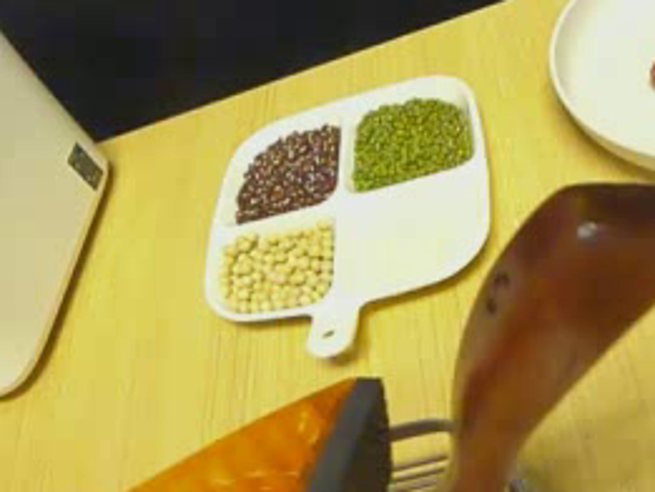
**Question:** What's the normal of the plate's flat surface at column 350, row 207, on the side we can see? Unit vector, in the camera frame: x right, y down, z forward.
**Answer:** x=-0.47, y=-0.58, z=-0.66

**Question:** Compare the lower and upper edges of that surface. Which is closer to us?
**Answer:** Lower

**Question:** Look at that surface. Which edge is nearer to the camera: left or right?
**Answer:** Right

